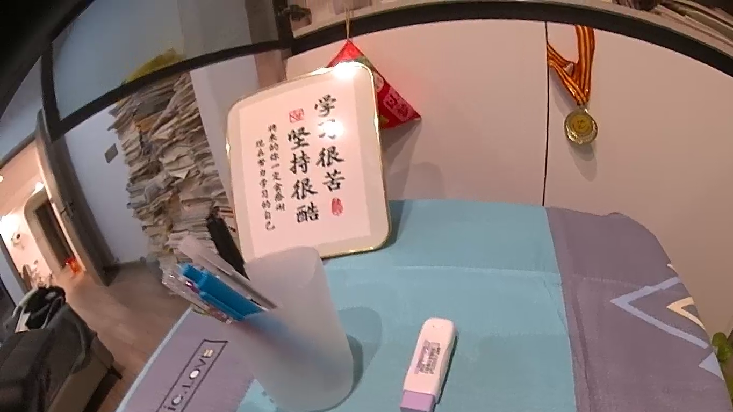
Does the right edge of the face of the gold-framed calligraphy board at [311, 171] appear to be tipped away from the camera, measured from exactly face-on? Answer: No
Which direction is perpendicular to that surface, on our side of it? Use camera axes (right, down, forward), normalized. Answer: [-0.17, -0.05, -0.98]
